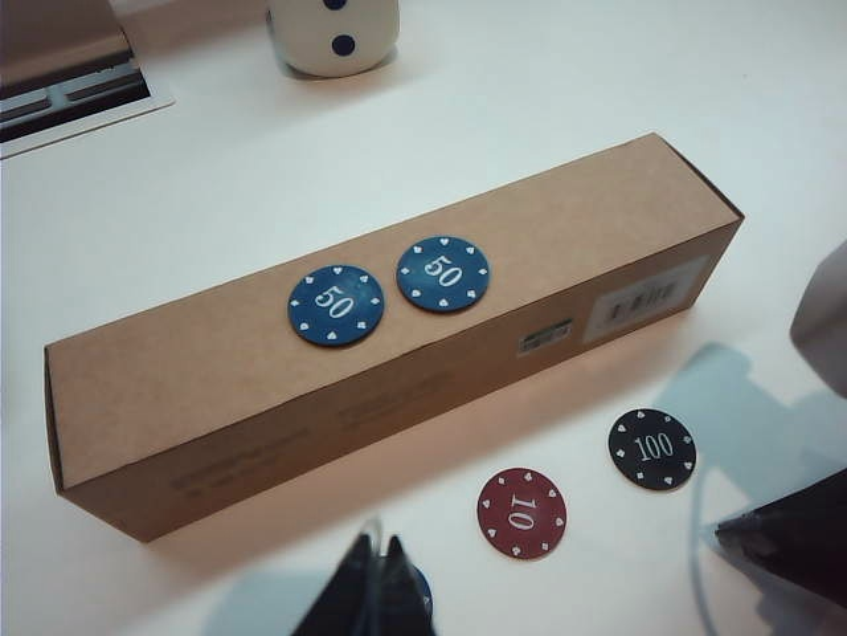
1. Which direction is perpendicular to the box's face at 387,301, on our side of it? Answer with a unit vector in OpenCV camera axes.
[-0.03, -0.53, -0.84]
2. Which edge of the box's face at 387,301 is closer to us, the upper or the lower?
Lower
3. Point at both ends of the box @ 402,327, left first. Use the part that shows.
47,467 and 733,196
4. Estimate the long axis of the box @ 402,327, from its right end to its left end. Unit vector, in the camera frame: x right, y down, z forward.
[-0.91, 0.36, -0.19]
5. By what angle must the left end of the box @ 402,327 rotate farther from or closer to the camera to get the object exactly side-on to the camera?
Turn it 12 degrees farther from the camera
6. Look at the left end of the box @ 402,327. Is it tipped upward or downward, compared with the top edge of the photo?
Down
